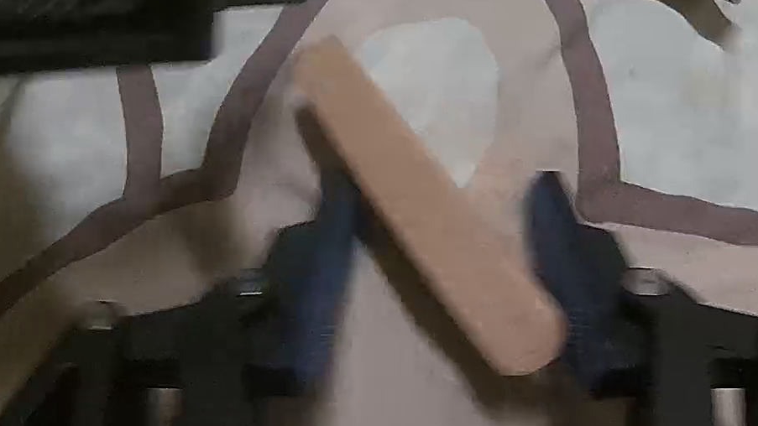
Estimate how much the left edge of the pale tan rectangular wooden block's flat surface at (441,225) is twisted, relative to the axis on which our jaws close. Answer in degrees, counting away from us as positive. 8
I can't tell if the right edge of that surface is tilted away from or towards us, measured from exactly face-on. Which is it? towards us
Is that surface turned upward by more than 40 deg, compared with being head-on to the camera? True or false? false
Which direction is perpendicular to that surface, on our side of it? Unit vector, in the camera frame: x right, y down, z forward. x=-0.25, y=-0.32, z=-0.91
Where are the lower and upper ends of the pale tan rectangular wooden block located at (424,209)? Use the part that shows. (550,363) and (308,47)
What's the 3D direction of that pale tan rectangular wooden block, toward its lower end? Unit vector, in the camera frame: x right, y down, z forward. x=0.51, y=0.75, z=-0.41
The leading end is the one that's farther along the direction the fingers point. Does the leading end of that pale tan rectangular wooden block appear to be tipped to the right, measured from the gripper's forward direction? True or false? false
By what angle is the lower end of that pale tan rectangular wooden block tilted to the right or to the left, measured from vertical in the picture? to the right by 37 deg
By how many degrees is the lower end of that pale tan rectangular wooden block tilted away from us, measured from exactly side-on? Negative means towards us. -25
